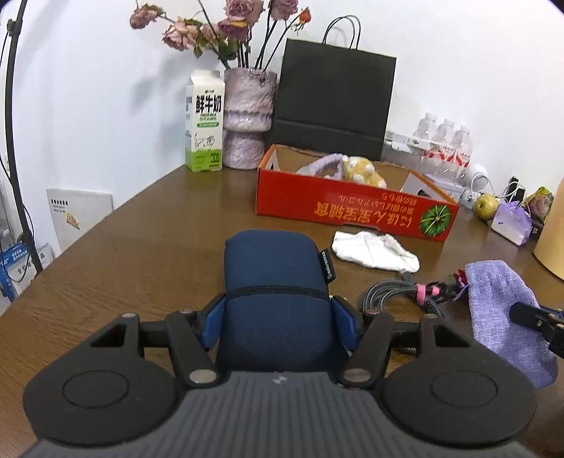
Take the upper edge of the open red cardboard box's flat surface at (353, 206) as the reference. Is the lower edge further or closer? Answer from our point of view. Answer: Further
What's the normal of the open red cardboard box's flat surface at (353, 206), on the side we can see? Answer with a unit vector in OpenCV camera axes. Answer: [-0.07, 0.49, -0.87]
